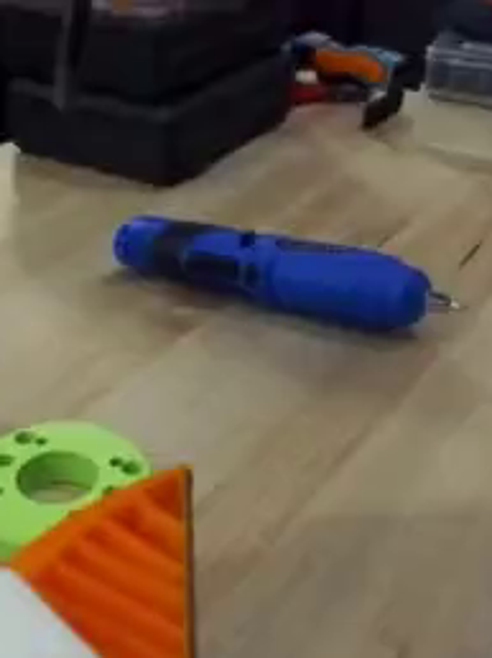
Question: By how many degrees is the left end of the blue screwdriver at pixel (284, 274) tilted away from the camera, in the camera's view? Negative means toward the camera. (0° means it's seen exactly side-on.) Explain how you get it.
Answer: Ends: left (115, 237); right (456, 310)
Axis, right to left (right, down, forward): x=-0.91, y=-0.22, z=0.34
Result: 19

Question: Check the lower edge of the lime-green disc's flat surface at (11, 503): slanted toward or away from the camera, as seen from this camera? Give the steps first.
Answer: Normal (right, down, forward): x=0.03, y=-0.86, z=-0.50
Result: toward the camera

